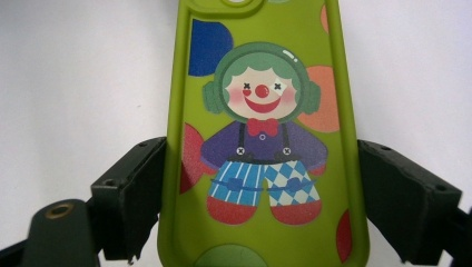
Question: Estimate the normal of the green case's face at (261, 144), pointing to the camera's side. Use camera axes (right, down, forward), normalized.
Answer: (0.00, -0.30, -0.95)

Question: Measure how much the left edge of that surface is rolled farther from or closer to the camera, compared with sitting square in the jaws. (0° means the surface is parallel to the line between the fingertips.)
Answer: 1° farther from the camera.

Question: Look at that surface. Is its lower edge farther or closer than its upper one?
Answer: Closer.

